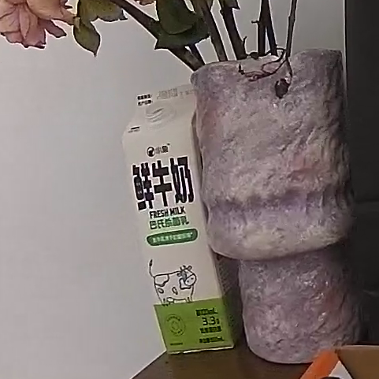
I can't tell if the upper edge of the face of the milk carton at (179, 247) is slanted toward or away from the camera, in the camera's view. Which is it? toward
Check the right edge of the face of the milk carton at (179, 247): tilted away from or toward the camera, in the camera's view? toward
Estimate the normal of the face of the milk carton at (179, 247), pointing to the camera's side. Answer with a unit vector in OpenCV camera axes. [-0.36, 0.15, -0.92]
